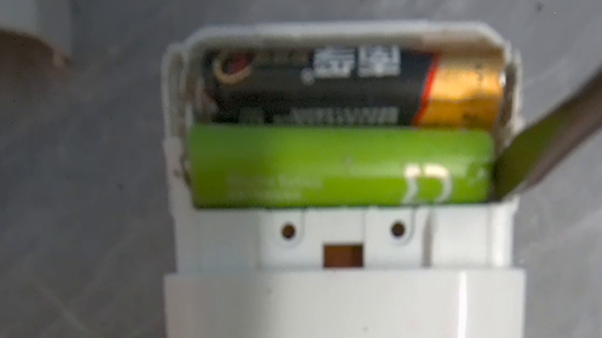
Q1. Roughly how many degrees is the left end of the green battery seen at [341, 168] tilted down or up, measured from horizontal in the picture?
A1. 1 degree up.

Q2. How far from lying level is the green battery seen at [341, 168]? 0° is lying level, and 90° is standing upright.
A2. 8 degrees.

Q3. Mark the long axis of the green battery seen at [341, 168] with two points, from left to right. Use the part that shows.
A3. [187, 166] and [493, 170]

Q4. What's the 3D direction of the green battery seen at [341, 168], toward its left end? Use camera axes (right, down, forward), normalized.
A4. x=-1.00, y=0.01, z=0.08

